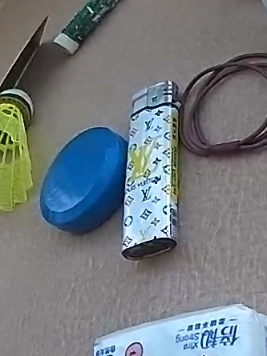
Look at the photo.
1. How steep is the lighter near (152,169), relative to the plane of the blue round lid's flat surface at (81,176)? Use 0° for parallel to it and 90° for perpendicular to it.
0 degrees
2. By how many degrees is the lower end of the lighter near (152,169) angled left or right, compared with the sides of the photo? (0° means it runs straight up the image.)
2 degrees left
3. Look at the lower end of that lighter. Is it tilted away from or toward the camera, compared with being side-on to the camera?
toward
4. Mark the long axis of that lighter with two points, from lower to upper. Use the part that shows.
(150,260) and (155,80)
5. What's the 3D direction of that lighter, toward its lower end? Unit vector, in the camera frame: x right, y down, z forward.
[-0.03, 0.82, -0.58]
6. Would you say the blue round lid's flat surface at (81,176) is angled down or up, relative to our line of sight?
up
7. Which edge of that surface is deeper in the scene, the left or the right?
left
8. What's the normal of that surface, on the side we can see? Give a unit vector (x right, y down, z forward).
[-0.63, -0.47, -0.62]
